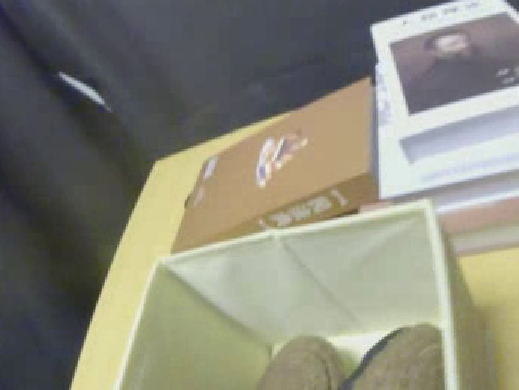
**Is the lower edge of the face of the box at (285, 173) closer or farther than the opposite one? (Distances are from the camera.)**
Closer.

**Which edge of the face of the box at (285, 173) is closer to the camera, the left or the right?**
The right edge.

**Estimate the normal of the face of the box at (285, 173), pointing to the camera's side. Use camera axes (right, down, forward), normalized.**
x=-0.66, y=-0.59, z=-0.46

